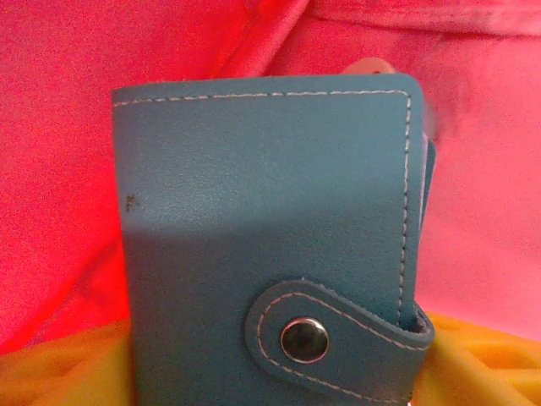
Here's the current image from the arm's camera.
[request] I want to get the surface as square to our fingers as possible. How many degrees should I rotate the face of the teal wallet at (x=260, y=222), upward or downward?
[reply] Turn it 19° down.
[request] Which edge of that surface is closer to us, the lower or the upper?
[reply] Upper.
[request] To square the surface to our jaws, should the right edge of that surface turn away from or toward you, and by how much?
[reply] Turn it 1° toward me.
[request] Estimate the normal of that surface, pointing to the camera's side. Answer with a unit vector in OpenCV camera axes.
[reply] (0.02, 0.11, -0.99)
